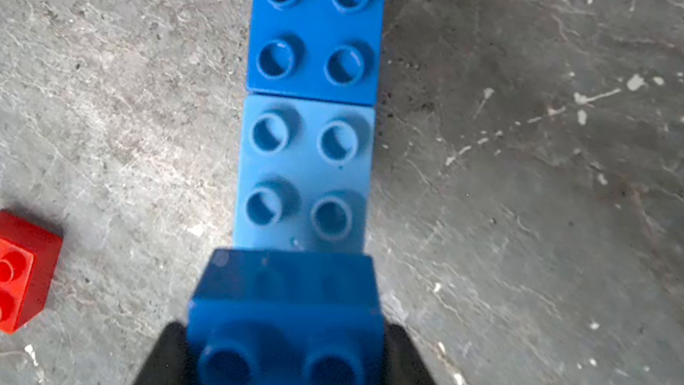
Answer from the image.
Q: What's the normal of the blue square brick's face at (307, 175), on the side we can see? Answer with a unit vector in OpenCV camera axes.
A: x=-0.02, y=0.22, z=-0.98
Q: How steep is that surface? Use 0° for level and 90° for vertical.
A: 4°.
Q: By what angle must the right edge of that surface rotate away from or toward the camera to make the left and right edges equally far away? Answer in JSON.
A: {"turn": "away", "degrees": 5}
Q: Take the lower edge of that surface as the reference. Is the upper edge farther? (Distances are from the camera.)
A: No.
